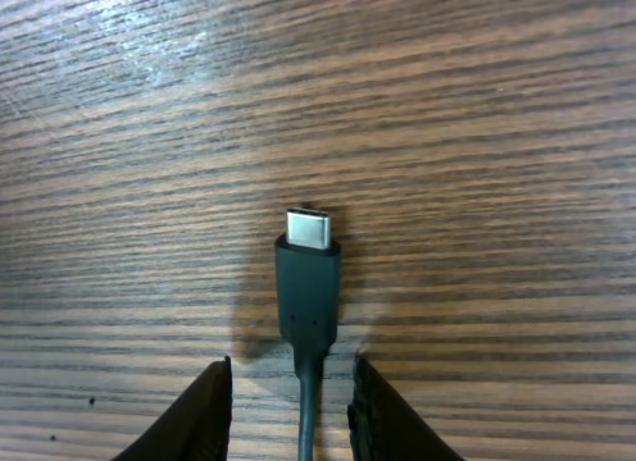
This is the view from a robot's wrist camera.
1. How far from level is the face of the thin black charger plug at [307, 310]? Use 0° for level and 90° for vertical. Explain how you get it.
Normal (right, down, forward): [-0.19, 0.49, -0.85]
Up: [-0.17, 0.48, -0.86]
Result: 2°
